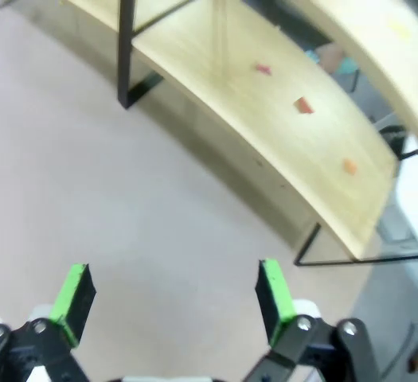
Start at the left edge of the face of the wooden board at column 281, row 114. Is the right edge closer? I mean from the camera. no
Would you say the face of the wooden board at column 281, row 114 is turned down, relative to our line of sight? no
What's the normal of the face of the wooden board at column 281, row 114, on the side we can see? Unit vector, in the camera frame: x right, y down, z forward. [0.31, -0.20, -0.93]
